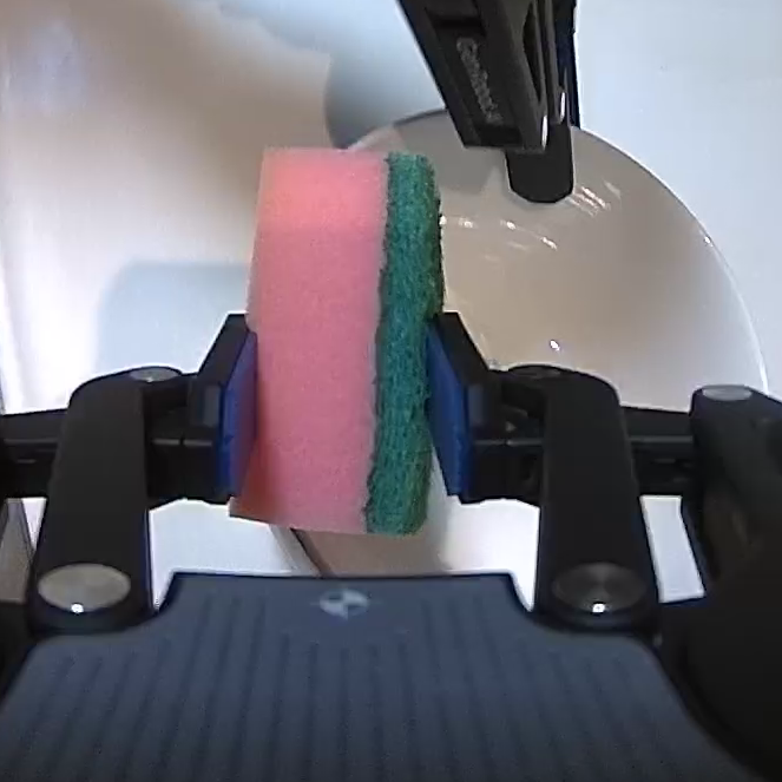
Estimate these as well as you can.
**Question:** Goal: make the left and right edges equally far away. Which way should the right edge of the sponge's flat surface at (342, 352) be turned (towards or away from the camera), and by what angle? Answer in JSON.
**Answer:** {"turn": "away", "degrees": 7}

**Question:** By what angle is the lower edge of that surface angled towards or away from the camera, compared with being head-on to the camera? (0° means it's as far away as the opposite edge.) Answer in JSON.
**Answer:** {"direction": "away", "degrees": 4}

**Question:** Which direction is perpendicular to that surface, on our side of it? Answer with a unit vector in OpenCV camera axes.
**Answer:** (-0.07, 0.12, -0.99)

